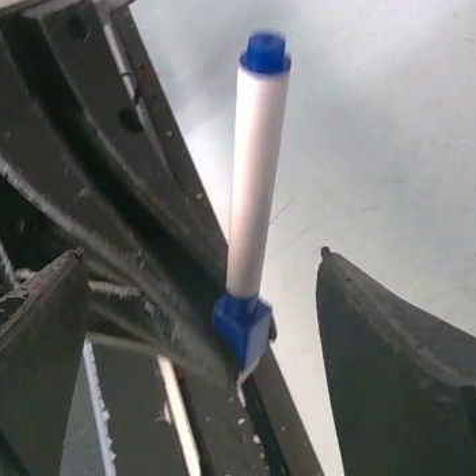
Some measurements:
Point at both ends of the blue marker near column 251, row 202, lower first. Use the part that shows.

column 238, row 374 and column 265, row 31

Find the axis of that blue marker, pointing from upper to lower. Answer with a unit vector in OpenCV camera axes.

[-0.04, 0.64, 0.76]

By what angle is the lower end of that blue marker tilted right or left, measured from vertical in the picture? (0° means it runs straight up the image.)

4° left

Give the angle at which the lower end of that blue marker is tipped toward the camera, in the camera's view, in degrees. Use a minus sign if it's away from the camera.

-52

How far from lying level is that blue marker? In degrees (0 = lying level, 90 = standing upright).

58°

